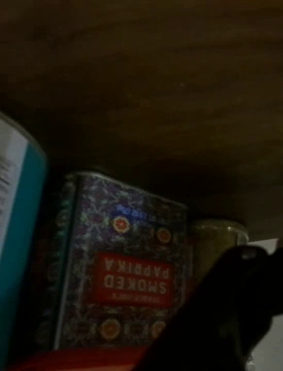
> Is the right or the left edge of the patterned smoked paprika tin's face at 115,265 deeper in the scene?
right
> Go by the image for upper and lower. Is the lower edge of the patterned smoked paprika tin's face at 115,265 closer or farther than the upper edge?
closer
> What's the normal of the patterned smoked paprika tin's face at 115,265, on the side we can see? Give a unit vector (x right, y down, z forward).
x=0.62, y=-0.33, z=-0.71
